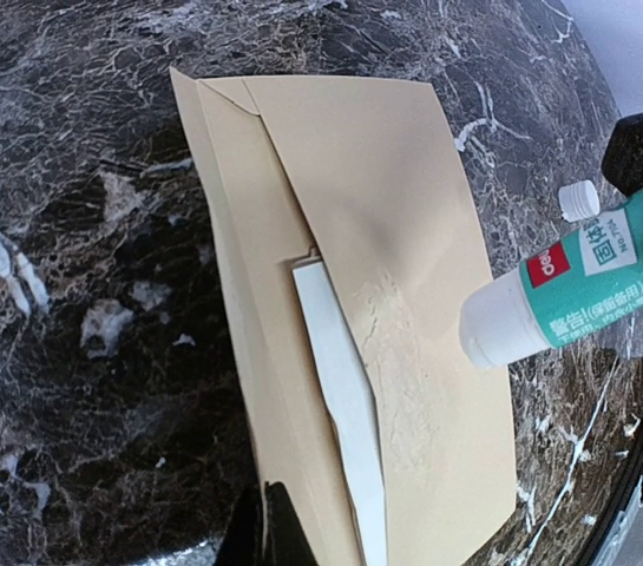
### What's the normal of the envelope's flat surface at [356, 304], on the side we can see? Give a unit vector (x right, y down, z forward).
(0.53, -0.12, -0.84)

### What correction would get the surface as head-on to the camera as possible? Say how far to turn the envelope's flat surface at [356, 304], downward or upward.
turn it 6 degrees down

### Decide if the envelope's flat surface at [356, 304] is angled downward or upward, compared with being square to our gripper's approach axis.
up

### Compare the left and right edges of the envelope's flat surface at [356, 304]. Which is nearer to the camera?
left

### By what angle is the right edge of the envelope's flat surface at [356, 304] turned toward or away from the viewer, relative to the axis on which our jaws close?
24 degrees away

